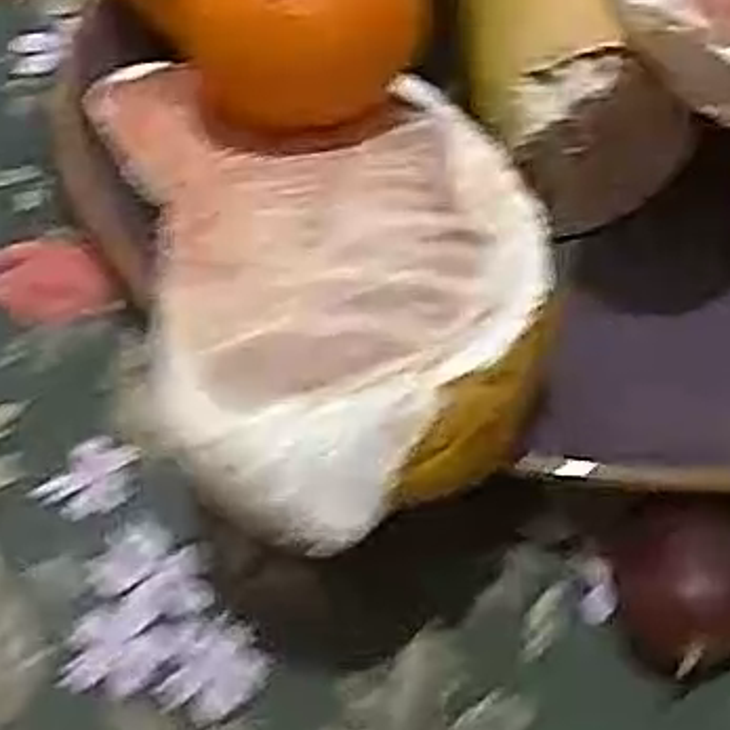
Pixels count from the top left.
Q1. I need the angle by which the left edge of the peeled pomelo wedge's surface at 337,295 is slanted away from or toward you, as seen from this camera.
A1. 5 degrees away from me

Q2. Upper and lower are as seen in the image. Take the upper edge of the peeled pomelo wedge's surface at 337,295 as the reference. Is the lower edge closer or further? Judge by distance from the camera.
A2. Closer

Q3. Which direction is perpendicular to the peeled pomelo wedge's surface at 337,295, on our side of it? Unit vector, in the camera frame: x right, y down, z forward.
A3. [-0.04, -0.79, -0.61]

